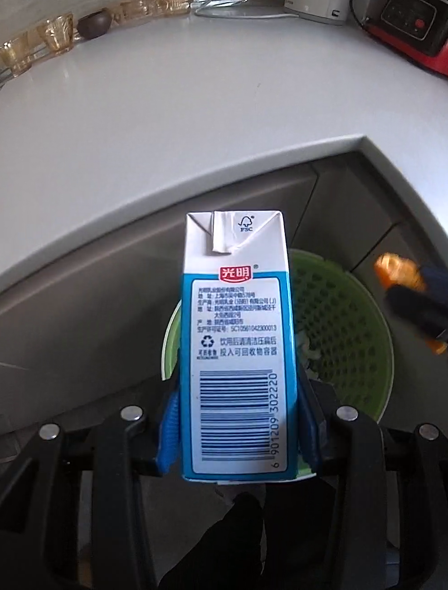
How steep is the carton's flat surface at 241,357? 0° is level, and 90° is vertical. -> 1°
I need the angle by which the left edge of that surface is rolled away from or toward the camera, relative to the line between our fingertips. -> 0°
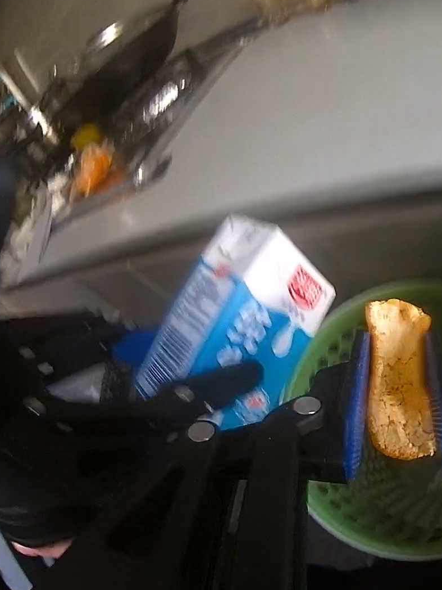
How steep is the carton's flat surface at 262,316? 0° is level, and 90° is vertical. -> 74°
